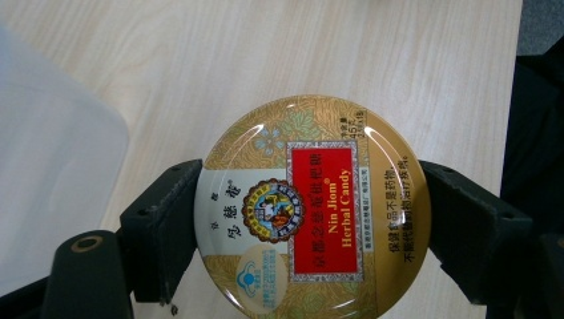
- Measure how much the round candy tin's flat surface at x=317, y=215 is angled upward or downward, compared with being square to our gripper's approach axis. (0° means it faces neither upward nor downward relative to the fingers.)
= Upward by 23°
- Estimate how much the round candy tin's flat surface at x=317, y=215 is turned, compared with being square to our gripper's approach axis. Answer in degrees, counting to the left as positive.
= 1
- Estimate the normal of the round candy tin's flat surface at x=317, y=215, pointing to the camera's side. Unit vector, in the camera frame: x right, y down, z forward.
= (-0.02, -0.10, -1.00)
